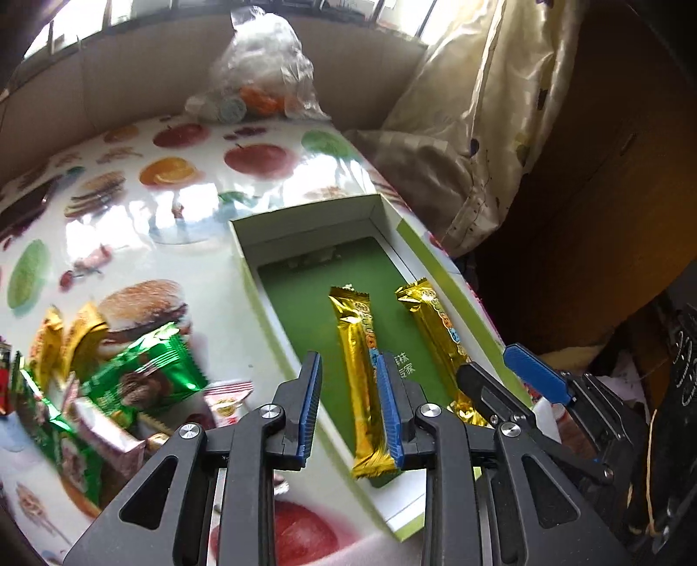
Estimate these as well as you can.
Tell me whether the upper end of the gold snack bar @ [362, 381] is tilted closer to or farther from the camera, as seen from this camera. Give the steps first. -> Ends: upper [349, 285]; lower [374, 476]
Axis, lower to upper (right, down, forward): x=-0.11, y=-0.84, z=0.54
Result: Farther from the camera.
